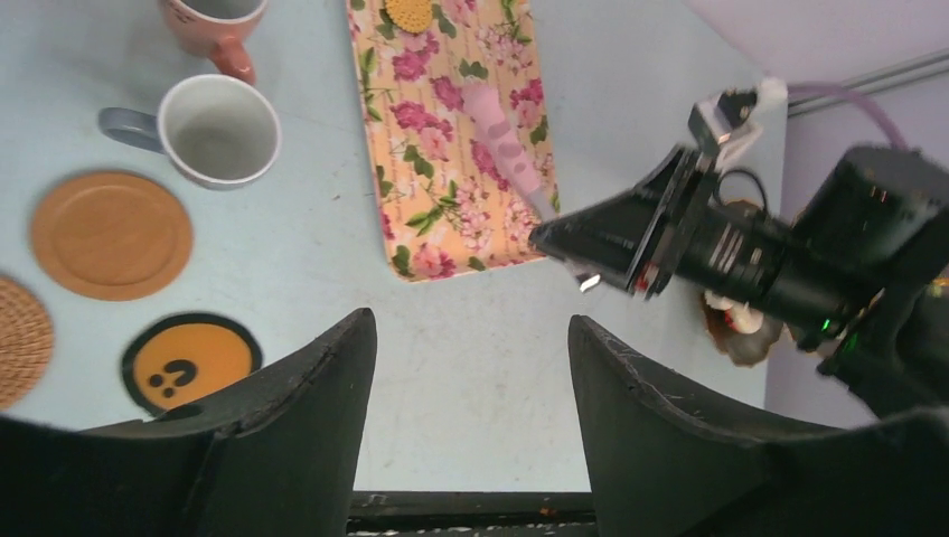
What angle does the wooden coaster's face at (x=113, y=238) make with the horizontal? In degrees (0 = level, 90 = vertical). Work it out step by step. Normal (right, down, forward): [0.54, -0.03, -0.84]
Up: [0.54, -0.04, -0.84]
Result: 0°
